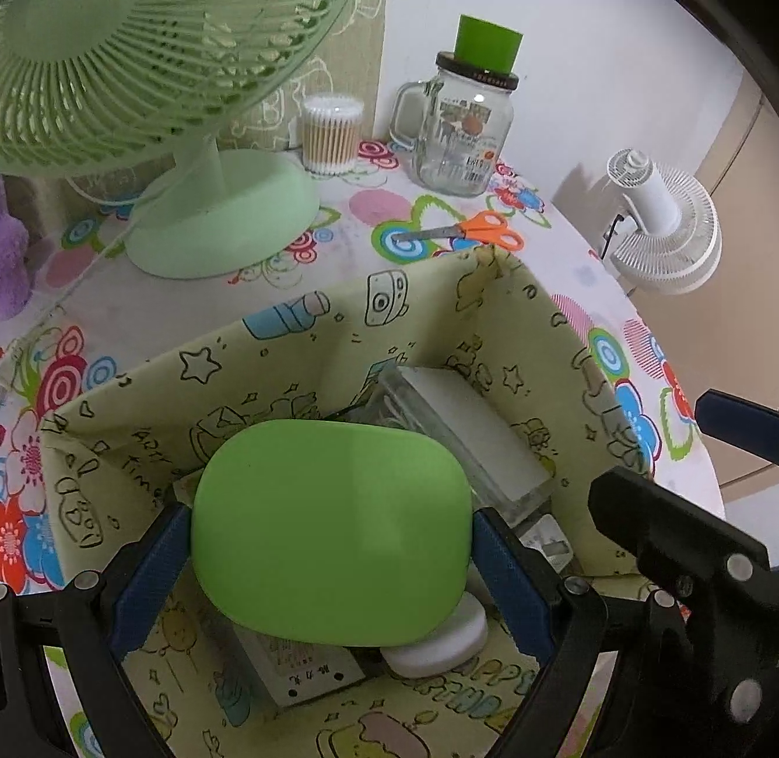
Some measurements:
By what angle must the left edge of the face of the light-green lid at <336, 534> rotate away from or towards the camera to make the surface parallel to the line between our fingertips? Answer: Turn it towards the camera by 1°.
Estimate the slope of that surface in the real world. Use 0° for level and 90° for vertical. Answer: 4°.
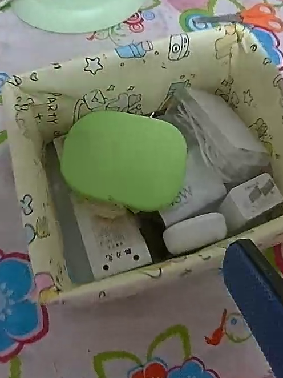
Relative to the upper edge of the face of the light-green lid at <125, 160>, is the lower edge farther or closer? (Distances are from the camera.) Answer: Closer.
